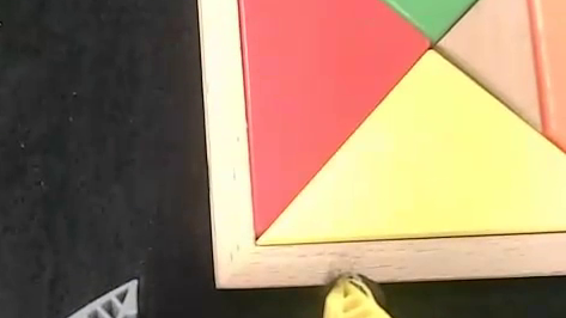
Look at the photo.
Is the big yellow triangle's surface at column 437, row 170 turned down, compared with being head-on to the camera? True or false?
False
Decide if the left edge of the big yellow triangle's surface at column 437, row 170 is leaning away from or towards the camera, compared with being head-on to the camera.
Towards
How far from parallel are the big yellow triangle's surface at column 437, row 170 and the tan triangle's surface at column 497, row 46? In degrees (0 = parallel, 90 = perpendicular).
0 degrees
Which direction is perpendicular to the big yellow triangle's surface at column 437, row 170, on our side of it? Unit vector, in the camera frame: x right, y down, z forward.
[0.18, -0.23, -0.96]
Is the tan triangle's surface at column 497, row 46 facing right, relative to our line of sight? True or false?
True
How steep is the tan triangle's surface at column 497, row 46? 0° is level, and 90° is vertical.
1 degree
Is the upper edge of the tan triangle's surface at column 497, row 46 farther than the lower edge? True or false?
True
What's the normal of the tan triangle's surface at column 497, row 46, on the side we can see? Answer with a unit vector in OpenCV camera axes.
[0.19, -0.23, -0.95]
